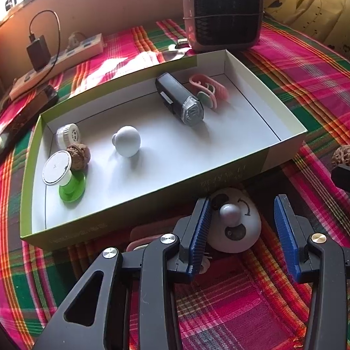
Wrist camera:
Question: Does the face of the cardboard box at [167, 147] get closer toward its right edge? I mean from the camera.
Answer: Yes

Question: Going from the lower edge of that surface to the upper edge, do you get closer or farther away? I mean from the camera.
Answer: Farther away

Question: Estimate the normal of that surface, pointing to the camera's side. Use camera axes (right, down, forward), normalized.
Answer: (-0.18, -0.49, -0.85)

